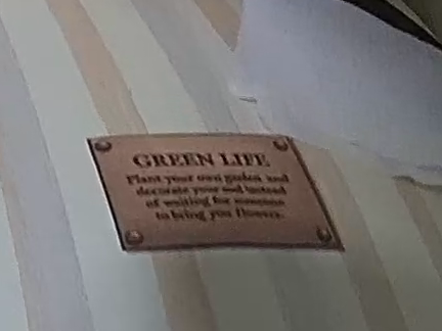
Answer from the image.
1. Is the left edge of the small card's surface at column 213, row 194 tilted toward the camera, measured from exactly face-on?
yes
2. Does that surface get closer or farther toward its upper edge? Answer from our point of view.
farther
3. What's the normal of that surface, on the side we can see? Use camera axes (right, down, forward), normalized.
[0.19, -0.67, -0.71]
